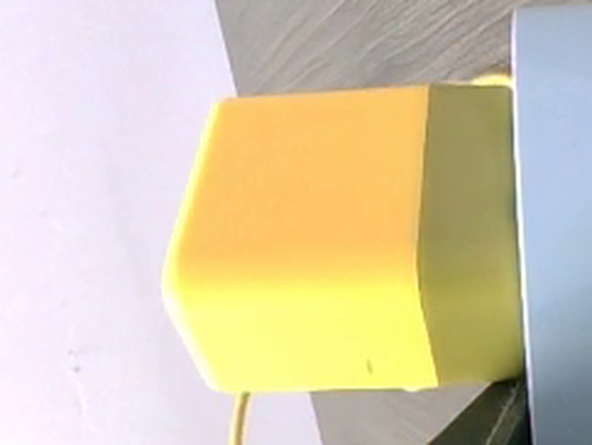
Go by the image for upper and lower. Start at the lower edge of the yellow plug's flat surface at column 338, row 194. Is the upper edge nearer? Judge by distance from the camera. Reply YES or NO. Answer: NO
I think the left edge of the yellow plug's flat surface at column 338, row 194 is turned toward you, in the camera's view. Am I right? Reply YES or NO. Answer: NO
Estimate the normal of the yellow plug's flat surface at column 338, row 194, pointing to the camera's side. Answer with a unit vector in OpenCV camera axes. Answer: (-0.28, -0.64, -0.71)
